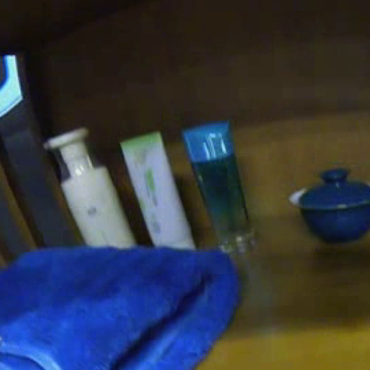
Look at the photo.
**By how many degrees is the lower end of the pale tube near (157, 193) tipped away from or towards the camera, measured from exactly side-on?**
6° away

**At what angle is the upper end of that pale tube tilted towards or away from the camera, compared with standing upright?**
9° away

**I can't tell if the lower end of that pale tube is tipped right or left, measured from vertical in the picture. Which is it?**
right

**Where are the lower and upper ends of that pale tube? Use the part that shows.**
(179, 252) and (138, 135)

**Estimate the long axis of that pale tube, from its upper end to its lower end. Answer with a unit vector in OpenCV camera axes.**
x=0.30, y=0.95, z=0.11

